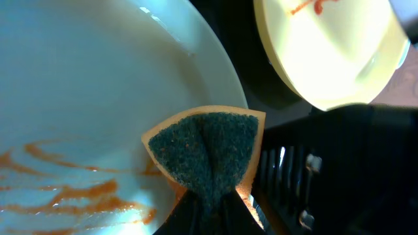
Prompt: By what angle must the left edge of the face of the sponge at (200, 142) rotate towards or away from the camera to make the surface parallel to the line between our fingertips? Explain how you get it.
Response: Normal (right, down, forward): [0.08, -0.37, -0.93]
Line between the fingertips: [1.00, 0.01, -0.01]
Result: Turn it away from the camera by 5°

